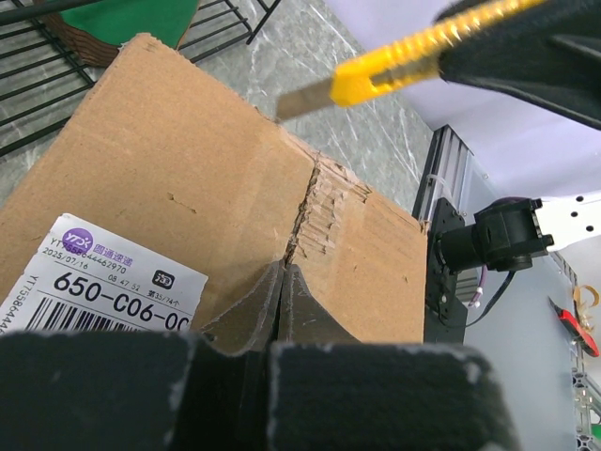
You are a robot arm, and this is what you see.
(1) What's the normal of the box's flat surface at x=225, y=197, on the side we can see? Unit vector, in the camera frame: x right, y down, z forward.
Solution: (0.58, -0.28, -0.77)
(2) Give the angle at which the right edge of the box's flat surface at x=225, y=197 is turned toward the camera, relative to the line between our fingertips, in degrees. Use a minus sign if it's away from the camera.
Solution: -35
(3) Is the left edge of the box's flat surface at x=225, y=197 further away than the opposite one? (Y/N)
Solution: N
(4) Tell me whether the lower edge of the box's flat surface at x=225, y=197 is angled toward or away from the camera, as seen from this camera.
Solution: toward
